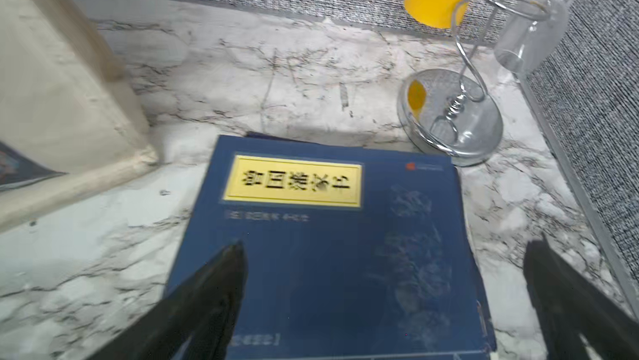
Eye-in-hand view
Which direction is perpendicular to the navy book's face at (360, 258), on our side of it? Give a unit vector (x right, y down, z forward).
(0.03, -0.29, -0.96)

